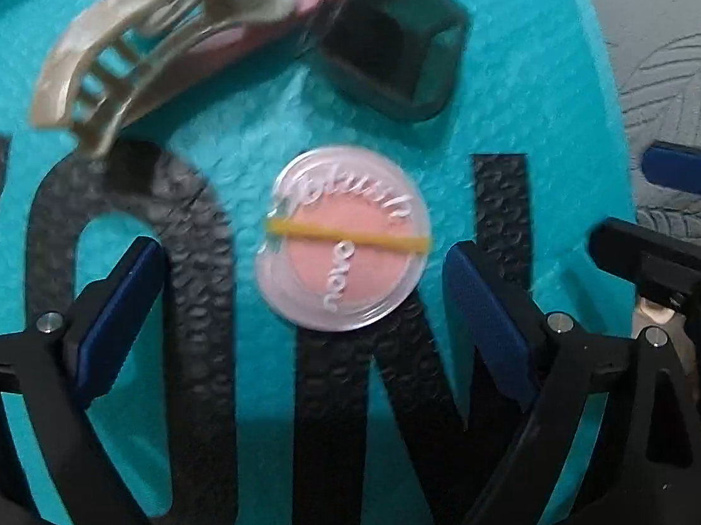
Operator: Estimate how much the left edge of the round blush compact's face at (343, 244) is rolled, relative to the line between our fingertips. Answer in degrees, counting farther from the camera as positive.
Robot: 0
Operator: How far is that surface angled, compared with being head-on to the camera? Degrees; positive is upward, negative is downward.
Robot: -5
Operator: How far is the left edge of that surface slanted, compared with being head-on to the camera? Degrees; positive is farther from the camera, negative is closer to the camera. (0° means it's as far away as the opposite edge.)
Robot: -8
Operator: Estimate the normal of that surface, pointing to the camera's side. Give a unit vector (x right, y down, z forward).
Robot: [0.15, 0.13, -0.98]
